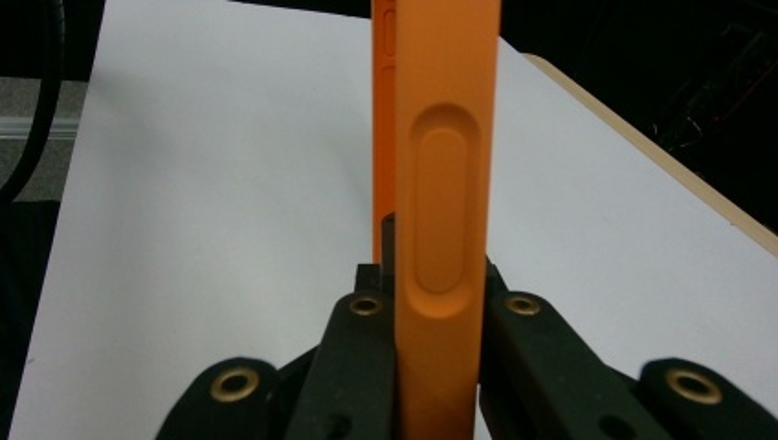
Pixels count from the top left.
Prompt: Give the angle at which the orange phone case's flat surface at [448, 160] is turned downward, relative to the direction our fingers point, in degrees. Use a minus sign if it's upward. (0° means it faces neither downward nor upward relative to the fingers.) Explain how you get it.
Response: Normal (right, down, forward): x=0.03, y=0.28, z=-0.96
Fingers: x=-0.01, y=-0.31, z=0.95
Result: -2

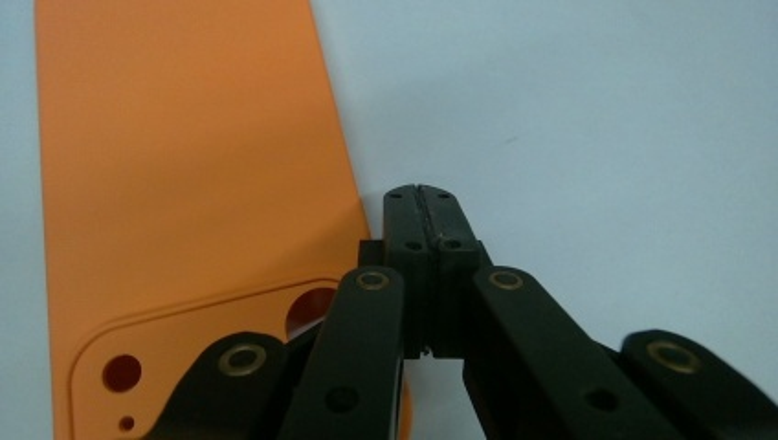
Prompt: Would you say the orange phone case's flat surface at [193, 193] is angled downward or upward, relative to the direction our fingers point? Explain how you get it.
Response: Normal (right, down, forward): x=0.11, y=-0.29, z=-0.95
Fingers: x=0.00, y=-0.30, z=0.95
Result: upward

